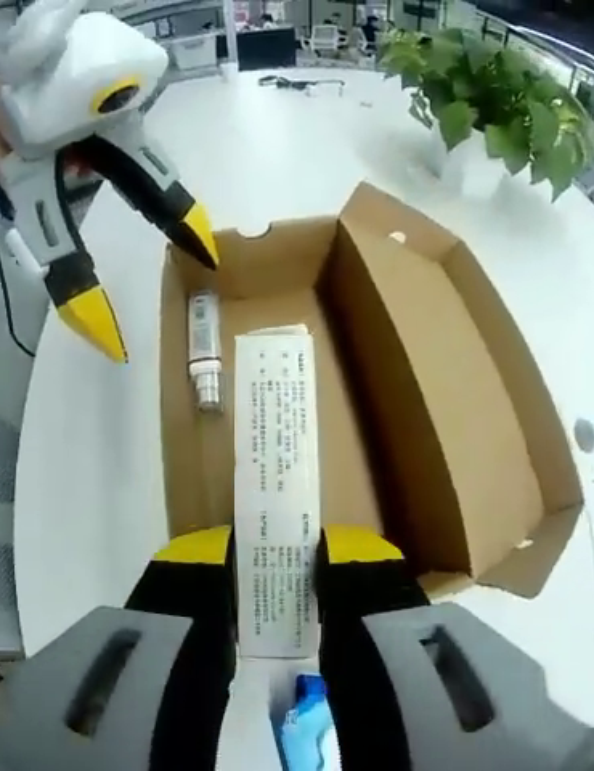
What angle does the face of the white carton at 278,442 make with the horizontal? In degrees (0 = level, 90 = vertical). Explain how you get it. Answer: Normal (right, down, forward): (-0.01, -0.27, -0.96)
Up: (0.01, -0.45, -0.89)
Result: 11°
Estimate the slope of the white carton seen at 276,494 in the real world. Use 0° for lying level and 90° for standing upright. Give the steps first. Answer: Ends: upper 275,326; lower 276,658
Axis, lower to upper (right, down, forward): (-0.03, -0.95, 0.30)
Up: (0.01, -0.45, -0.89)
Result: 9°
